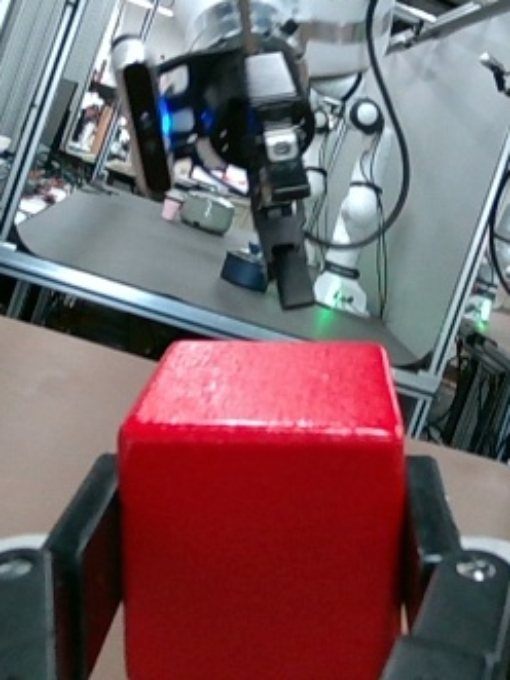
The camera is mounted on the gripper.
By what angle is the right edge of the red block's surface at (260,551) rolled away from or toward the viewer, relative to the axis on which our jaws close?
2 deg toward.
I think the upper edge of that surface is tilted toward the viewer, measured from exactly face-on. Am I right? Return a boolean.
True
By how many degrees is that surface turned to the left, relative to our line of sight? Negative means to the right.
7
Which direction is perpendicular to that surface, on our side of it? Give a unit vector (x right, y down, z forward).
x=-0.11, y=0.24, z=-0.96
